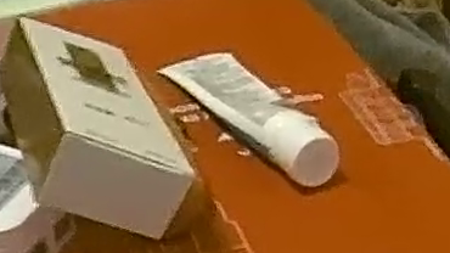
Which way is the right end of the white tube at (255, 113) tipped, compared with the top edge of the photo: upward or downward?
down

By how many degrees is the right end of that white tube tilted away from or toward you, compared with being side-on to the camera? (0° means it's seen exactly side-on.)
toward by 55°

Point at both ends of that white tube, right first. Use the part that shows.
(332, 177) and (175, 51)

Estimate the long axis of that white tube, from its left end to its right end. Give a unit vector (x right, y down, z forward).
[0.43, 0.37, -0.82]

